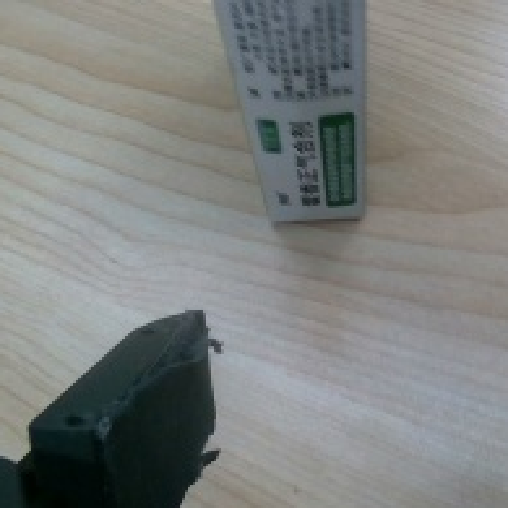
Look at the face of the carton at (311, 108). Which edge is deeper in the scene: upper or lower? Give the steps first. Normal (right, down, forward): (-0.02, 0.87, -0.49)
Result: Lower.
